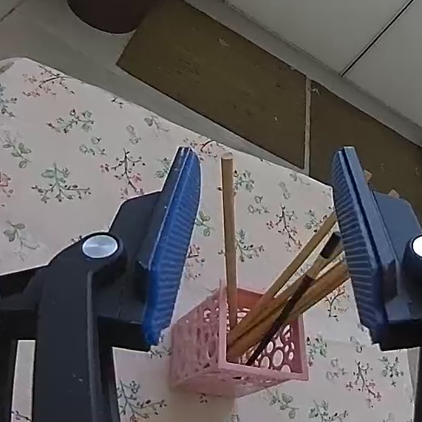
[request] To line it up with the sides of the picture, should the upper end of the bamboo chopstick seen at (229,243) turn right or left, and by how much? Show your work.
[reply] Ends: upper (227,154); lower (233,330)
Result: Turn it 2° right.
